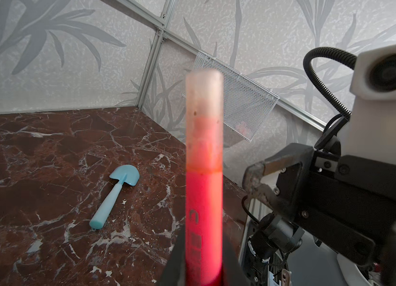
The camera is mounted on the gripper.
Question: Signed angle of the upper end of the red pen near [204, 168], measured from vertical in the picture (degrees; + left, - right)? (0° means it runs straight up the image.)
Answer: -1

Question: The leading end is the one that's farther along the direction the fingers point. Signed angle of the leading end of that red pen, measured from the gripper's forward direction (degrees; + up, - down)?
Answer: 66

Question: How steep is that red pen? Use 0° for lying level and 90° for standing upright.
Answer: 55 degrees

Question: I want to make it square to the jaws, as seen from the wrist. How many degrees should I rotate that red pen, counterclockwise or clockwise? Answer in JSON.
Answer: {"turn": "counterclockwise", "degrees": 1}

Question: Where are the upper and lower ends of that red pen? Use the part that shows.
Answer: [205, 69] and [203, 285]

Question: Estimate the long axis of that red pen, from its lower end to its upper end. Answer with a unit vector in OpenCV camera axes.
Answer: (0.01, -1.00, -0.05)

